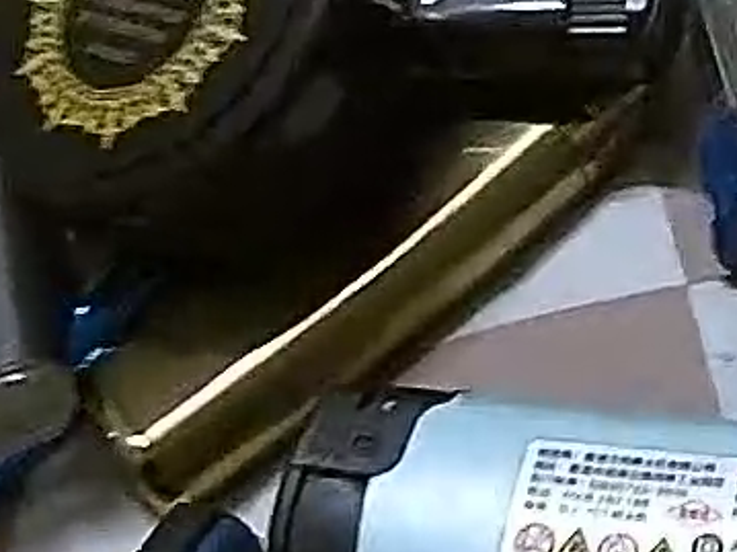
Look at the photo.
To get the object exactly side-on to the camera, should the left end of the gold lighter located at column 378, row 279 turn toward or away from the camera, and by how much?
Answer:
turn it away from the camera by 10°
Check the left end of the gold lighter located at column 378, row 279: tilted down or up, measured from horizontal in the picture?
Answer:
down
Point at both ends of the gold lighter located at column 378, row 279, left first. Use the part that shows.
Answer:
column 118, row 462 and column 644, row 99
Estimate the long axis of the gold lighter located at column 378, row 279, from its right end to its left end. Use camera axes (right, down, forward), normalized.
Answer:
(-0.82, 0.55, -0.16)
